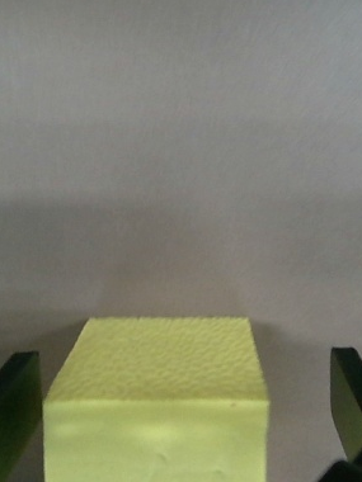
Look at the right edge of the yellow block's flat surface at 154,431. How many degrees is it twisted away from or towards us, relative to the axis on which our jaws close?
Away by 3°.
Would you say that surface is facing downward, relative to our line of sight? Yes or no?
Yes.
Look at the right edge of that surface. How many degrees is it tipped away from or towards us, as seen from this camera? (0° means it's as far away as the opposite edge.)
Towards by 3°.
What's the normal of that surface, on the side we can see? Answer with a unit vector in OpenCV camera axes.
x=-0.01, y=0.16, z=-0.99
